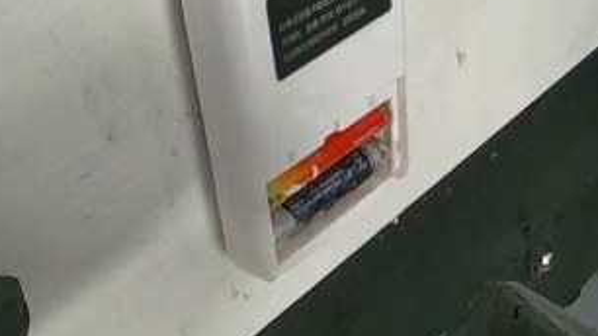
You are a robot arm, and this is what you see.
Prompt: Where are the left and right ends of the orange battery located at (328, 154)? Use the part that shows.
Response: (267, 197) and (390, 111)

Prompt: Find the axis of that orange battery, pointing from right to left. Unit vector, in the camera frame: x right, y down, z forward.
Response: [-0.63, 0.44, -0.63]

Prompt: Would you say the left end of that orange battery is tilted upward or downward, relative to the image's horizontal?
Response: down

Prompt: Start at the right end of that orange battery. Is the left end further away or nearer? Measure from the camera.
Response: nearer

